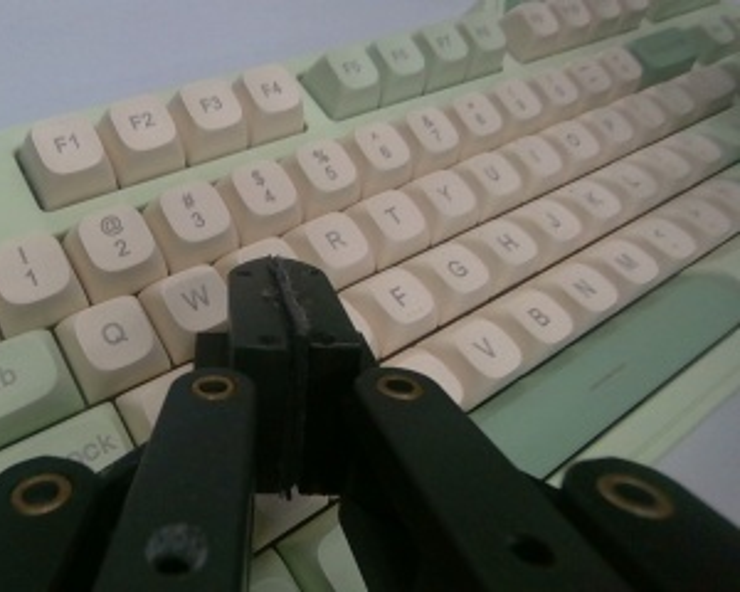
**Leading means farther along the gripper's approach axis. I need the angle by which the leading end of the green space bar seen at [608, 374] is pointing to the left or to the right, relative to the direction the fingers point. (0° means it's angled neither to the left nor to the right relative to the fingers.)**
Right by 61 deg.

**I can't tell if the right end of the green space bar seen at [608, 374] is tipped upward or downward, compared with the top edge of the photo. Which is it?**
Up.

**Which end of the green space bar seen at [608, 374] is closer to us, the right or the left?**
Left.

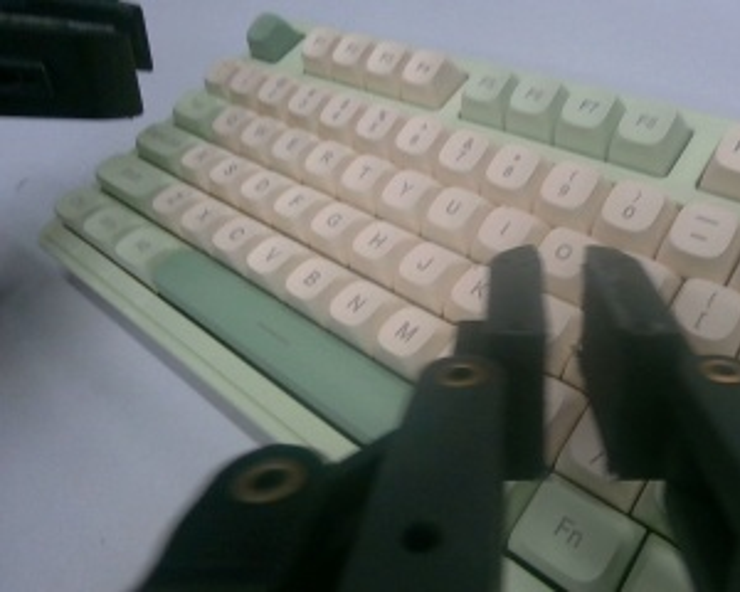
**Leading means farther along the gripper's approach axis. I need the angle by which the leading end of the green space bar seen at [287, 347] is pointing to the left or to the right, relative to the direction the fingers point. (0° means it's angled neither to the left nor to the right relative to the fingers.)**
Left by 57 deg.

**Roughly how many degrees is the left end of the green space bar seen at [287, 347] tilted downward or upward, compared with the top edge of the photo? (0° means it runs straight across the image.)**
Up by 34 deg.

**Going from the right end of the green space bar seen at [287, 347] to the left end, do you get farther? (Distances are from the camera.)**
Yes.

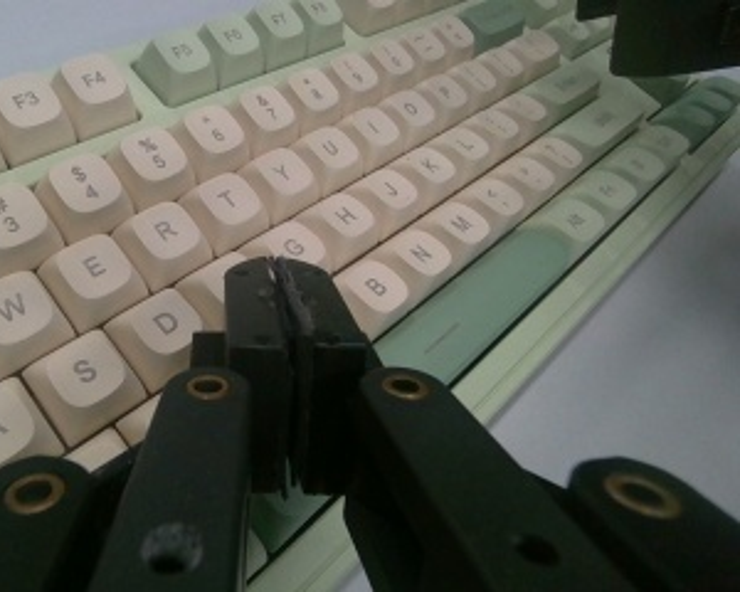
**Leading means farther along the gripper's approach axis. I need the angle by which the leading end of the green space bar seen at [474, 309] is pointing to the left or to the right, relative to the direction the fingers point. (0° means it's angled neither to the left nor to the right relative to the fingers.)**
Right by 53 deg.

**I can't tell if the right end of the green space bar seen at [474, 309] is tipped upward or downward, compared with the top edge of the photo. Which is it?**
Up.

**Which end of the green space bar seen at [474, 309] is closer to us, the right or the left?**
Left.

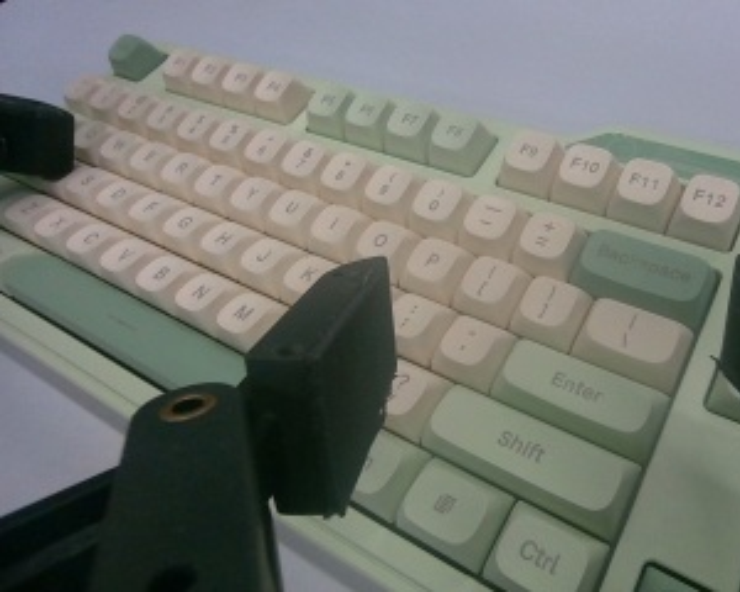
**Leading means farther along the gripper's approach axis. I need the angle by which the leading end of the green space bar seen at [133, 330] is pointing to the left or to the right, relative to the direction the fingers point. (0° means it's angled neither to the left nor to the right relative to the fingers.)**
Left by 65 deg.

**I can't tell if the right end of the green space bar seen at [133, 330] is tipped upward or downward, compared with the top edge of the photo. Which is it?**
Down.

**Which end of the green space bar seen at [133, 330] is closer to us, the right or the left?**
Right.

